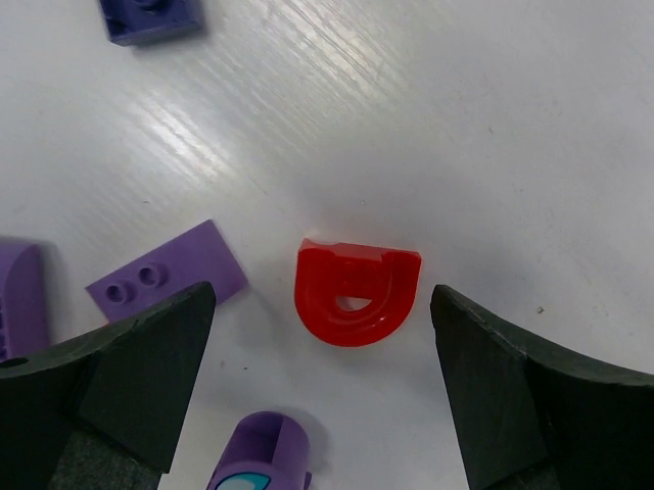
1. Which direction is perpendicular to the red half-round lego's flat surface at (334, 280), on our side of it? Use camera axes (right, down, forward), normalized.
[0.08, 0.31, -0.95]
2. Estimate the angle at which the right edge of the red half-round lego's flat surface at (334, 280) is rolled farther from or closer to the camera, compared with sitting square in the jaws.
Farther from the camera by 6 degrees.
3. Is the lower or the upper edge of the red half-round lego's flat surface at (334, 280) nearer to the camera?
The upper edge.
